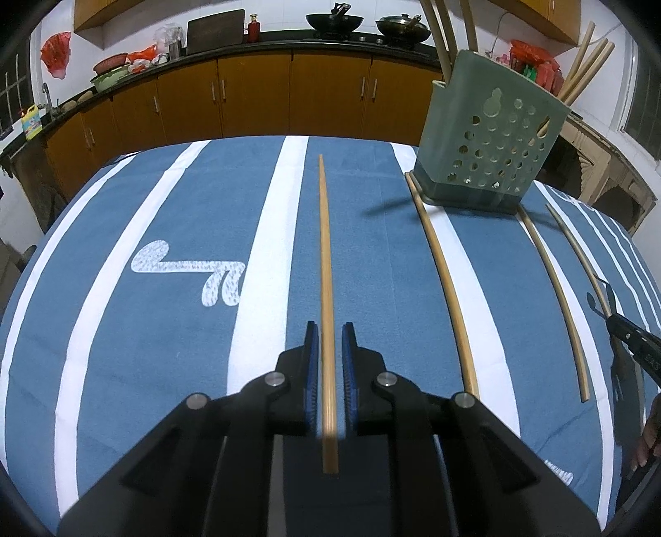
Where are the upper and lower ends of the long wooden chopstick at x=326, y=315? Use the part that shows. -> x=322, y=154 and x=332, y=473
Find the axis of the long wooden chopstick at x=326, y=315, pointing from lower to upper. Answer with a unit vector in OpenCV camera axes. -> (-0.03, -0.77, 0.64)
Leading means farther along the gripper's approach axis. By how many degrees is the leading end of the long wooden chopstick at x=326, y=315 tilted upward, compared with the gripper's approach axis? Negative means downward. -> 35
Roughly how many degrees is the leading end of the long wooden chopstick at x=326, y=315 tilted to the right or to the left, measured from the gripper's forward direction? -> To the left by 2 degrees
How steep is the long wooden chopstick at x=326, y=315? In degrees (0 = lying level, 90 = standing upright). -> 1 degree
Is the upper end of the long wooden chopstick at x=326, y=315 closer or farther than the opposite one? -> Farther
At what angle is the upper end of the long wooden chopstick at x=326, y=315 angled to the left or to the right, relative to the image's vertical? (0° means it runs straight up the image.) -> To the left by 2 degrees
